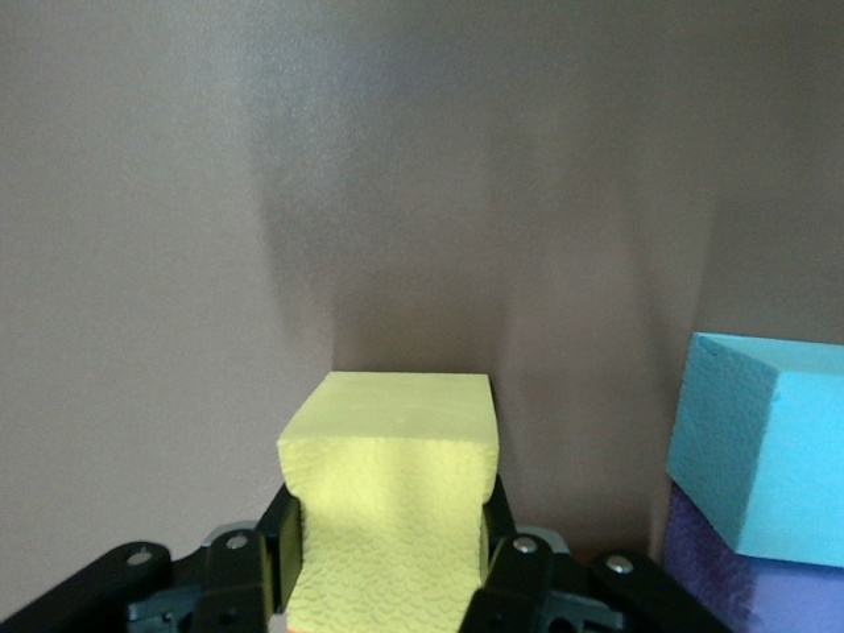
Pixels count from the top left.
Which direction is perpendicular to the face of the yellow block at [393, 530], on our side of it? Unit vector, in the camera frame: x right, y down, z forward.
x=-0.07, y=0.20, z=-0.98
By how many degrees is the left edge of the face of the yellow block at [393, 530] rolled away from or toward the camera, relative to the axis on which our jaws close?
4° away.
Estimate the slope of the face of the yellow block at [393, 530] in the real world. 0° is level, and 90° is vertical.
5°.
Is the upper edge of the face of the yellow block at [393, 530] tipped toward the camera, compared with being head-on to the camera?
Yes.
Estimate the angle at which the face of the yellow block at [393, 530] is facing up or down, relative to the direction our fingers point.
7° down.
